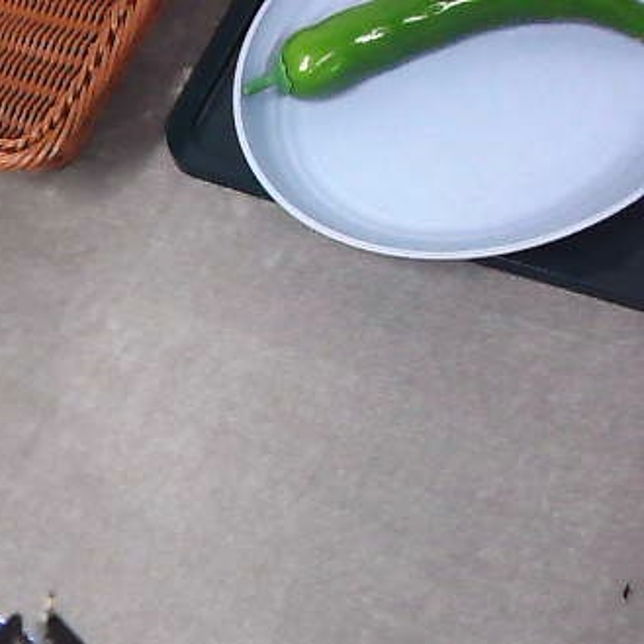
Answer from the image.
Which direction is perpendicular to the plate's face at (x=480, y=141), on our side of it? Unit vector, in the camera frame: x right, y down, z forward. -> [-0.12, -0.40, -0.91]
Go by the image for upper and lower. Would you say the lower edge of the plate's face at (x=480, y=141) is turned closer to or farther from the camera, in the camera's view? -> closer to the camera
